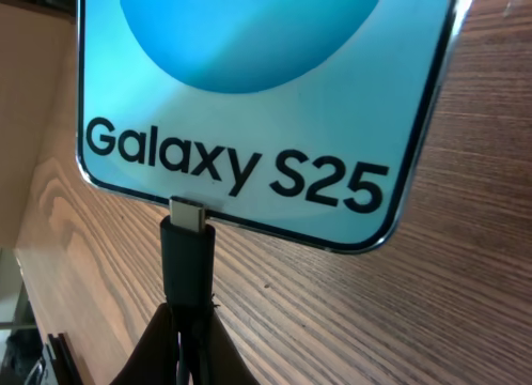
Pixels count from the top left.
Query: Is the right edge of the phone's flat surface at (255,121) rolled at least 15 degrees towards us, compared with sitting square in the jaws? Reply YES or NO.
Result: YES
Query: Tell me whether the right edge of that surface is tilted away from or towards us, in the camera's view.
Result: Towards
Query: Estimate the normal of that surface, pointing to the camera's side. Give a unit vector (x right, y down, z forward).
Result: [-0.21, 0.22, -0.95]
